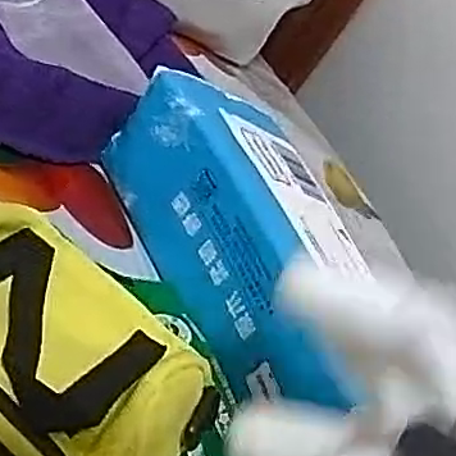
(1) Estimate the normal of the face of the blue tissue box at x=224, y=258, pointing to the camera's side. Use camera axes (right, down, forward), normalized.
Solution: (-0.62, -0.10, -0.78)
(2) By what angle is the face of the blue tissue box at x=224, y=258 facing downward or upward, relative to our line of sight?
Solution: Upward by 6°.
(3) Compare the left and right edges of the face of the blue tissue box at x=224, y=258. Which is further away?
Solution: The left edge.
